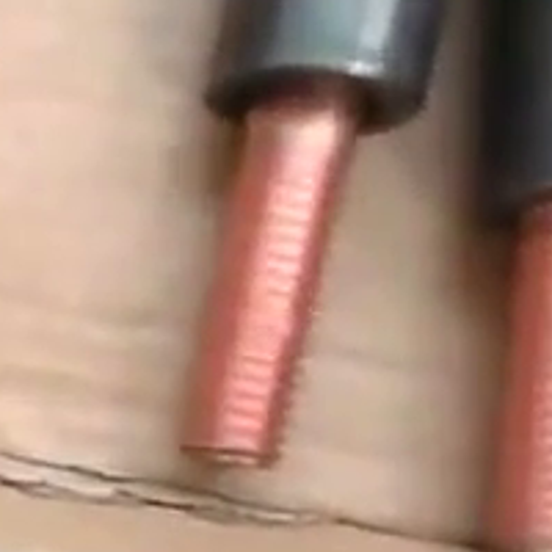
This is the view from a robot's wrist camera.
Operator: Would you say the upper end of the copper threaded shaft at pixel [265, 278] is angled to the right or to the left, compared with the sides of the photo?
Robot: To the right.
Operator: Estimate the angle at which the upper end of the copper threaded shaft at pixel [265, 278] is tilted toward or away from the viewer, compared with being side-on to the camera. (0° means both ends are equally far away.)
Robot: Away from the viewer by 10°.
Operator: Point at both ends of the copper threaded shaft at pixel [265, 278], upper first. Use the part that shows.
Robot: [314, 78] and [220, 464]
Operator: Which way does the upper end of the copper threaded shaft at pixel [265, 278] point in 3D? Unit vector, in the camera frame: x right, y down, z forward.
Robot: x=0.19, y=-0.96, z=0.18
